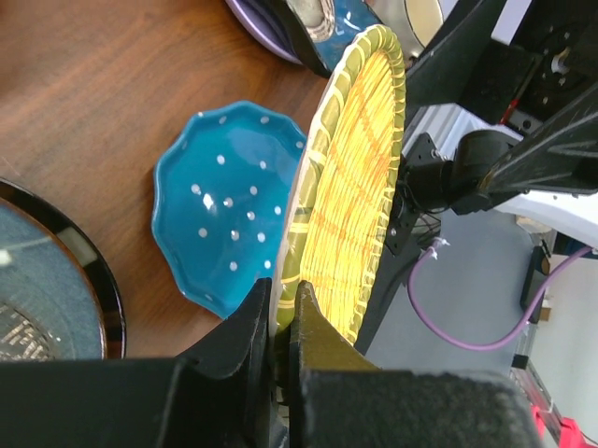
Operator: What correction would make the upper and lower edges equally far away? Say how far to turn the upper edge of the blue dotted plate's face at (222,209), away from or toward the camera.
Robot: Turn it toward the camera by 6 degrees.
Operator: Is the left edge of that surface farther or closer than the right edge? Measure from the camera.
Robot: Closer.
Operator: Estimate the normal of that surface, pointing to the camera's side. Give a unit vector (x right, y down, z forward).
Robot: x=0.66, y=-0.05, z=-0.75
